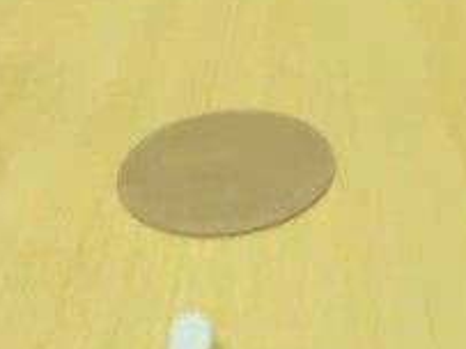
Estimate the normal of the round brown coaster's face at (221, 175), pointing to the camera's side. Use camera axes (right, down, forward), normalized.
x=-0.09, y=-0.80, z=-0.59
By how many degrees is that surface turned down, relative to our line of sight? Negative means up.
-54
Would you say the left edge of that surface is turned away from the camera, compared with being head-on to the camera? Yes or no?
yes
